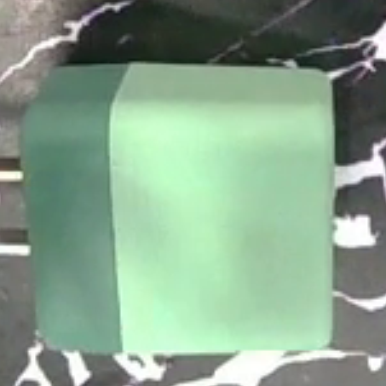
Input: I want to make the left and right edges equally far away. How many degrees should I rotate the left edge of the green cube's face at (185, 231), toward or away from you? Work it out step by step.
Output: Normal (right, down, forward): (-0.07, 0.35, -0.94)
Result: Turn it toward me by 5°.
